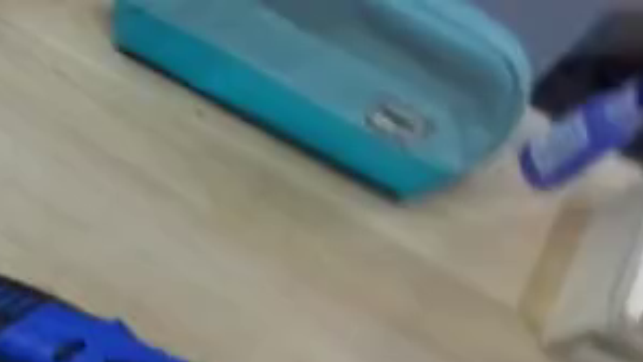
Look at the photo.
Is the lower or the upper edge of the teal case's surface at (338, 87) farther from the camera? lower
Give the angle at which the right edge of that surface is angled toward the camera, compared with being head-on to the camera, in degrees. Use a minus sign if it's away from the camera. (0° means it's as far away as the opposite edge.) 1
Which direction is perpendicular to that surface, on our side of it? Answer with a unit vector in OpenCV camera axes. (-0.04, 0.44, -0.90)
